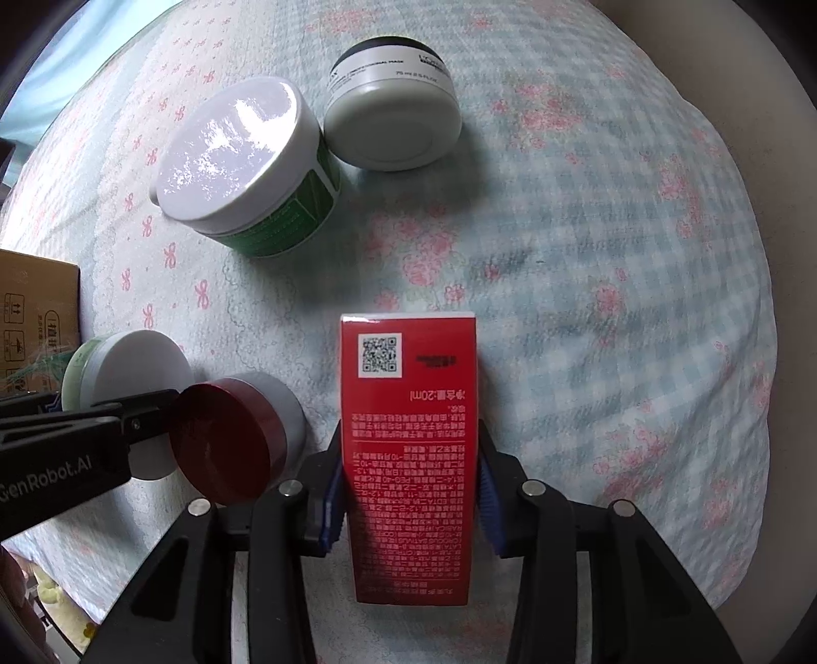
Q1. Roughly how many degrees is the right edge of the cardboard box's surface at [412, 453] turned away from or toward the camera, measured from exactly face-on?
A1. 2 deg toward.

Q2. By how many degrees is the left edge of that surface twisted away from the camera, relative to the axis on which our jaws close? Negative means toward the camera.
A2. 3

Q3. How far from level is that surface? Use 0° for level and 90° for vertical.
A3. 6 deg.

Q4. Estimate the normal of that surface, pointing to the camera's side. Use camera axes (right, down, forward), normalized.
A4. [-0.05, -0.15, -0.99]

